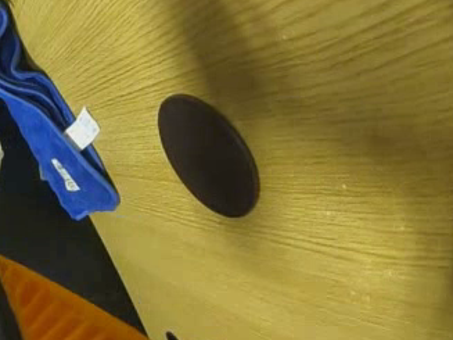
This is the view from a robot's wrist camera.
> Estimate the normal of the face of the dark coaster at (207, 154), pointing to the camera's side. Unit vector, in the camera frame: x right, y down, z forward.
[-0.69, 0.52, -0.51]
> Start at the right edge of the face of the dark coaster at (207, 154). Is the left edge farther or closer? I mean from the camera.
farther
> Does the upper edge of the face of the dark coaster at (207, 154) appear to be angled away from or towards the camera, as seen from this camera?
towards
